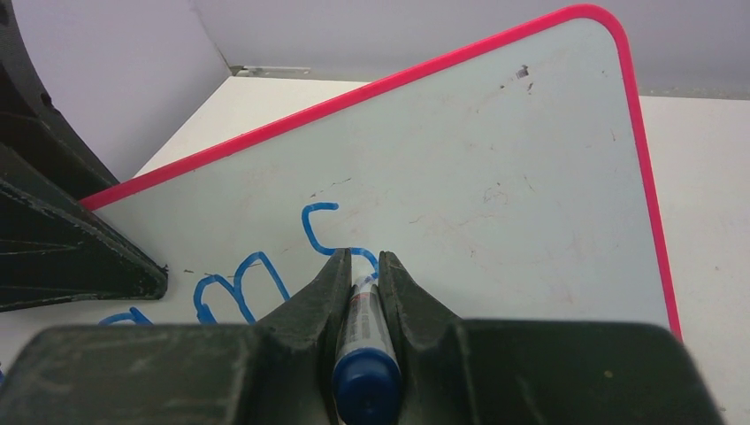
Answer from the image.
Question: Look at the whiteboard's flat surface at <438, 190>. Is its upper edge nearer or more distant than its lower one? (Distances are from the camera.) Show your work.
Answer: Normal (right, down, forward): x=0.04, y=0.21, z=-0.98
Result: nearer

